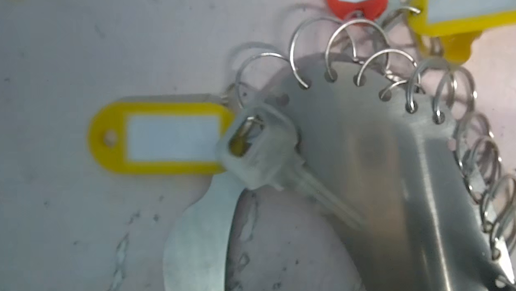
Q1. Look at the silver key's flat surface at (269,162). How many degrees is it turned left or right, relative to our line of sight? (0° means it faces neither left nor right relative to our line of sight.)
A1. 10° left

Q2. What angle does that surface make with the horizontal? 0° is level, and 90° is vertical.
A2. 6°

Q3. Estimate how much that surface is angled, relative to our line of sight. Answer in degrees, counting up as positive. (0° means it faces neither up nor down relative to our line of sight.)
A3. -7

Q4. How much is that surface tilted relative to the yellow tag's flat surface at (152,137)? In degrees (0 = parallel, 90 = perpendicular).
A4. 6°

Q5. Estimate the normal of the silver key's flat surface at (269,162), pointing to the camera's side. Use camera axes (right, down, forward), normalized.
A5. [-0.20, 0.07, -0.98]

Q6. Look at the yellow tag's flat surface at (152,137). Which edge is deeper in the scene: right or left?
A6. left

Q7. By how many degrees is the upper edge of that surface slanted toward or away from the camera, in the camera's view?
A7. 1° away

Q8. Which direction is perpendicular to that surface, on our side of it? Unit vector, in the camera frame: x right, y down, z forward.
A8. [-0.27, 0.00, -0.96]

